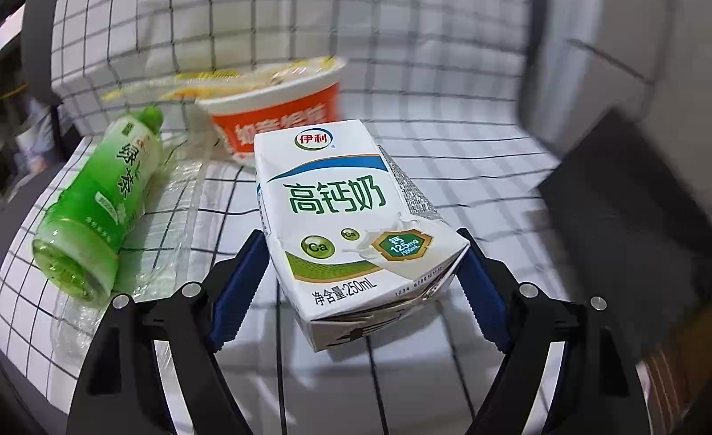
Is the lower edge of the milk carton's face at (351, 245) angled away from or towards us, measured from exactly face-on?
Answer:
towards
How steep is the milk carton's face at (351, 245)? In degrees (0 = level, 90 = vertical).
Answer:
3°
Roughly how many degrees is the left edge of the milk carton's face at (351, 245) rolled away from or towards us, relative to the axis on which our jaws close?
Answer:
3° towards
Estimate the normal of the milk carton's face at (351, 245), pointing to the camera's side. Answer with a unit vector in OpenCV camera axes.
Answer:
[0.06, -0.66, -0.75]
